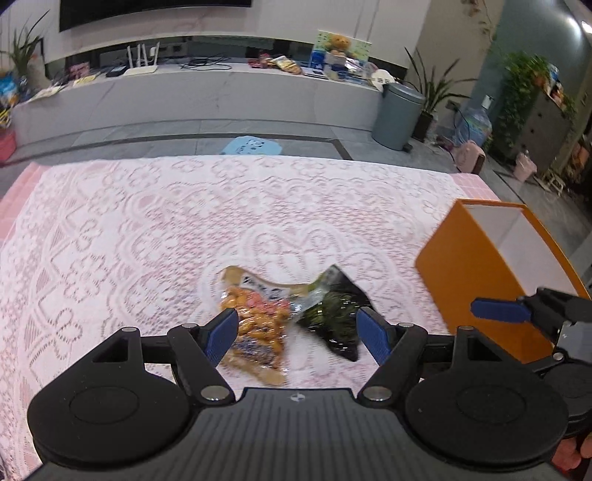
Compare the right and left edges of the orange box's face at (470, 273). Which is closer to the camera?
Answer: Right.
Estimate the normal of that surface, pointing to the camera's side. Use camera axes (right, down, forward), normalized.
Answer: [-0.95, 0.06, -0.31]
